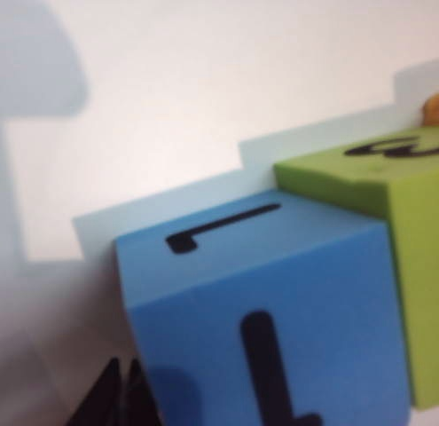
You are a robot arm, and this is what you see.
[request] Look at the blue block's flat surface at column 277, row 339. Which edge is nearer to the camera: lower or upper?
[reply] upper
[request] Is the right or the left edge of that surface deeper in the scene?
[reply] right
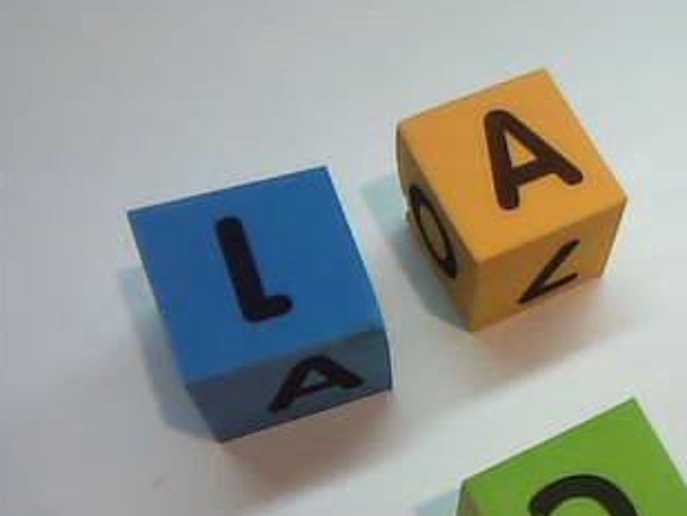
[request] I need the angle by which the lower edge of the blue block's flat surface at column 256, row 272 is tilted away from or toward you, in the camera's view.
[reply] toward by 25 degrees
